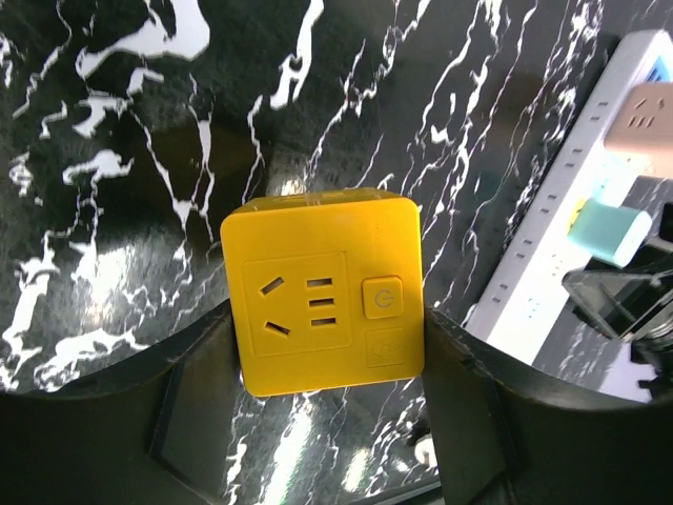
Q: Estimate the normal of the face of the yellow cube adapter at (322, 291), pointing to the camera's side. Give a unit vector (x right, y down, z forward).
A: x=0.07, y=0.21, z=-0.98
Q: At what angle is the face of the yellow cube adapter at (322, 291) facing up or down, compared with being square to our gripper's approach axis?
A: Up by 37°
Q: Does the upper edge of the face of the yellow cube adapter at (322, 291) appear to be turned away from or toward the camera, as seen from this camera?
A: Toward
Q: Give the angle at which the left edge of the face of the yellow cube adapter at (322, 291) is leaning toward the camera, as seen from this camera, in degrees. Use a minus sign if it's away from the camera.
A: 2
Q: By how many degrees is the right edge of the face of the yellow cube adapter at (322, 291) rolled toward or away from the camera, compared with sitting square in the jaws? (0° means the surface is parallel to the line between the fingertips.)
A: Away by 4°
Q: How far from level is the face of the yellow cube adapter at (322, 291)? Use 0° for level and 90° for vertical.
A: 34°
